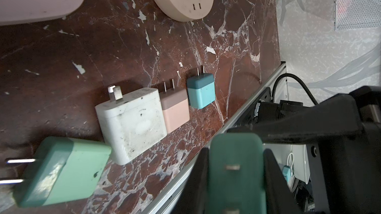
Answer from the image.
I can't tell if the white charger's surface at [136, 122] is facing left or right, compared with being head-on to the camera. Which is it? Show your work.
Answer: Normal (right, down, forward): (0.69, 0.15, -0.71)
Result: Right
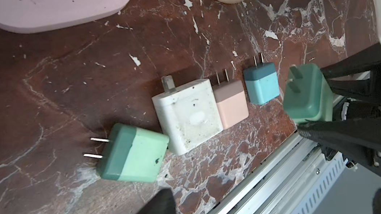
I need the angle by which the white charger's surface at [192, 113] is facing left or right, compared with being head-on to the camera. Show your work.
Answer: Normal (right, down, forward): (0.43, 0.06, -0.90)
Result: Right by 26 degrees
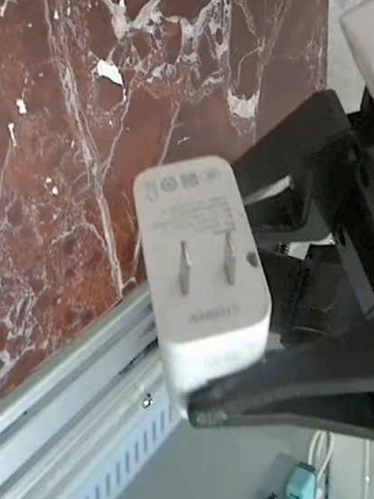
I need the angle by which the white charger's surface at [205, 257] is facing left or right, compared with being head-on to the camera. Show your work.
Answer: Normal (right, down, forward): (-0.05, -0.49, -0.87)
Result: Left by 2 degrees
